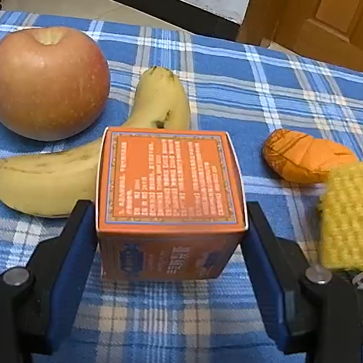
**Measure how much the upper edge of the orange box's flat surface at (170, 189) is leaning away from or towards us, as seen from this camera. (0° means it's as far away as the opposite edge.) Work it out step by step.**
Normal (right, down, forward): [0.13, -0.56, -0.82]
Result: 33 deg away from us

